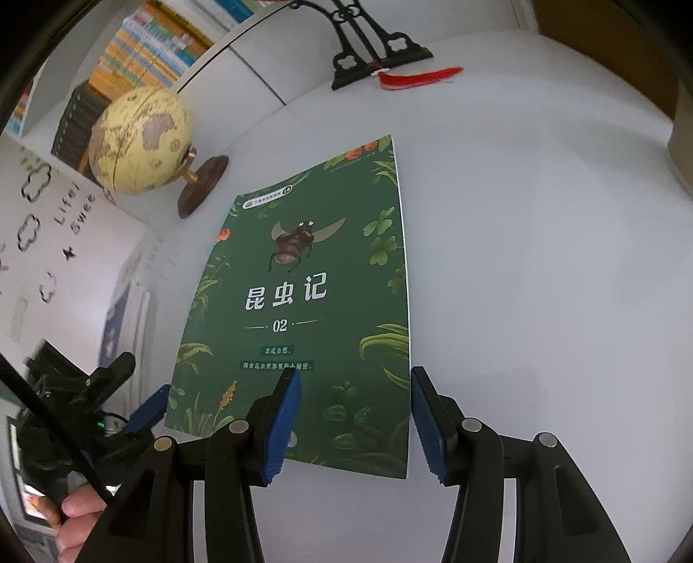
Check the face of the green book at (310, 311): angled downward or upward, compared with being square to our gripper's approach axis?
up

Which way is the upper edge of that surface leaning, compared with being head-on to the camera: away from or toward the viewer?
away

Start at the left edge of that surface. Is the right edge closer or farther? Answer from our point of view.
closer

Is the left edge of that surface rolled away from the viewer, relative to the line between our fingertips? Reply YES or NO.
YES

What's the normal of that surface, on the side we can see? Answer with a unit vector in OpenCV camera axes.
[-0.45, -0.43, -0.78]

